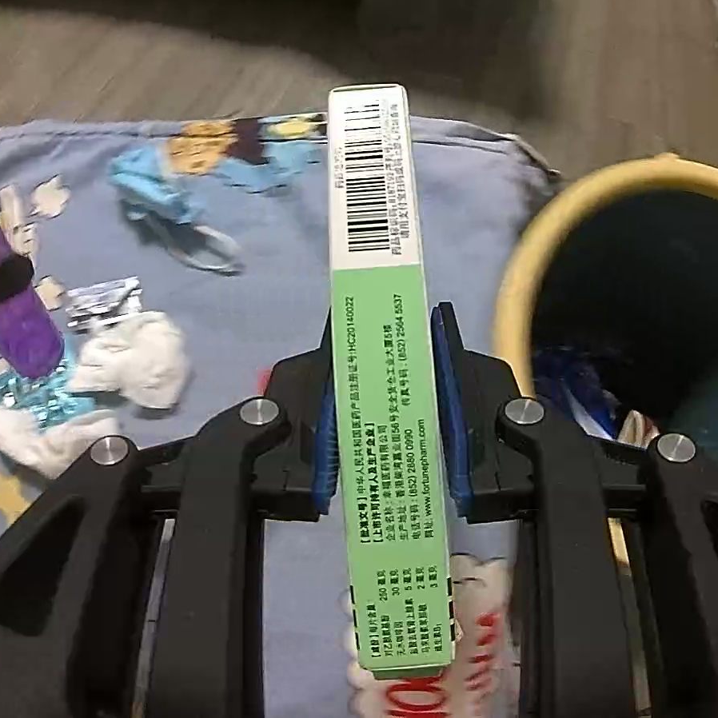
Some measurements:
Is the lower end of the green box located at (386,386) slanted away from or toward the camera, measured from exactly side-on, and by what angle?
0 degrees

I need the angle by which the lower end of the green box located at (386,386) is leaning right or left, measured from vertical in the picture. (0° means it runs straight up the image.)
4 degrees right

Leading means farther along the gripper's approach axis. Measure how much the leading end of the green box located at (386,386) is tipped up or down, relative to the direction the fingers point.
54 degrees up

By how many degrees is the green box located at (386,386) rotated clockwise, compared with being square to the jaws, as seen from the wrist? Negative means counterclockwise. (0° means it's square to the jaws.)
-5

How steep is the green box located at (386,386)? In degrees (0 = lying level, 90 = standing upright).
11 degrees

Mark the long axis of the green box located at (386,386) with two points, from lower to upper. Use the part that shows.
(408,677) and (368,86)

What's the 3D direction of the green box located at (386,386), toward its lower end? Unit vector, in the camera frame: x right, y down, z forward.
(0.05, 1.00, -0.06)

